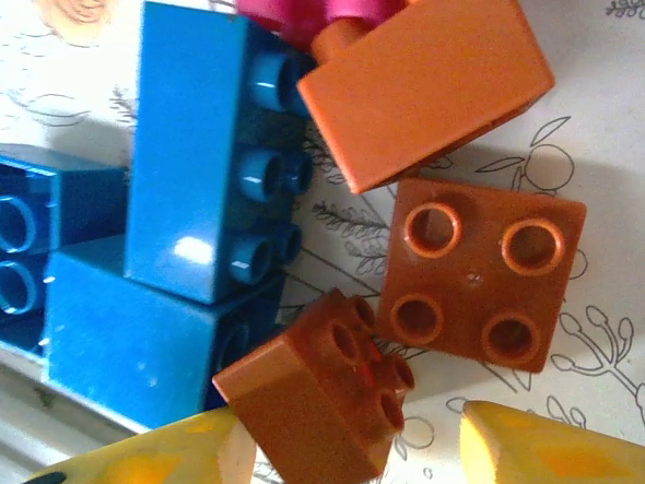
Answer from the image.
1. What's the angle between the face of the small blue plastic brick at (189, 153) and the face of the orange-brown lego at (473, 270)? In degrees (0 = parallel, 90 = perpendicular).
2°
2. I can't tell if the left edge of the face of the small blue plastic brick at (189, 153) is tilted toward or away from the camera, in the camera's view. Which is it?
Away
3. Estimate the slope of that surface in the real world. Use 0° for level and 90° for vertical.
3°
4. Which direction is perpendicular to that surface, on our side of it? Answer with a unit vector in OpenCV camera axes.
[-0.30, 0.21, -0.93]
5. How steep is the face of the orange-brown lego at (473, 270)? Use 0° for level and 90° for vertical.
1°
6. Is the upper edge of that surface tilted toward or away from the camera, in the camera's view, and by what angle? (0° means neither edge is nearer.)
14° toward
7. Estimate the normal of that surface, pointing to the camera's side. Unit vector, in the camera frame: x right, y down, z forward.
[-0.32, 0.18, -0.93]
